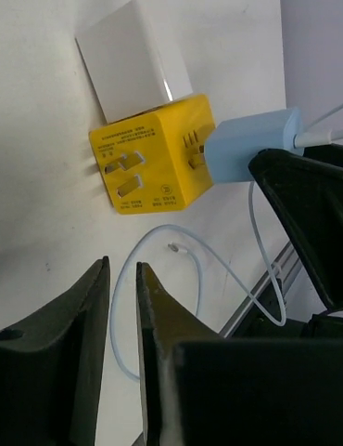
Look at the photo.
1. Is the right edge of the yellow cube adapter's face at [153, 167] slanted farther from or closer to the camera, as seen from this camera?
closer
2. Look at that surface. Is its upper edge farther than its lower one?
no
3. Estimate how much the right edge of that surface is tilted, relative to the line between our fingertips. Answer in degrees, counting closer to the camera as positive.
34
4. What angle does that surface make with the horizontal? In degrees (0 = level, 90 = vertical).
89°
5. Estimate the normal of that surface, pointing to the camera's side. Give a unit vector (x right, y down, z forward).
(-0.50, 0.47, -0.73)
